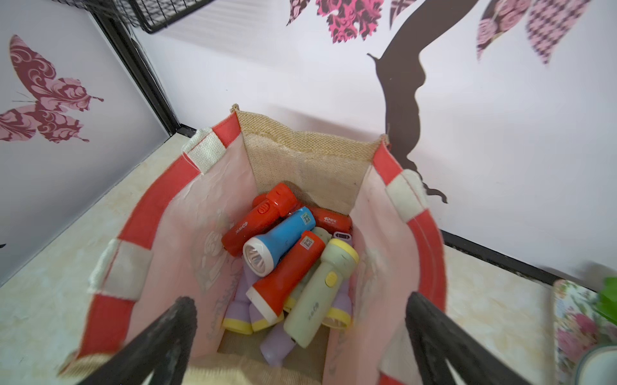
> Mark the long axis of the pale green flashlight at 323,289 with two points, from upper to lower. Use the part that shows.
348,243 and 294,341
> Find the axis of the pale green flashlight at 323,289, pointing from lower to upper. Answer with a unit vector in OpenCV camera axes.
x=0.55, y=-0.69, z=0.46
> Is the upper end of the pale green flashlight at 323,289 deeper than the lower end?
yes
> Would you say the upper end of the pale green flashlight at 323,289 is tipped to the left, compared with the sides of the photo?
no
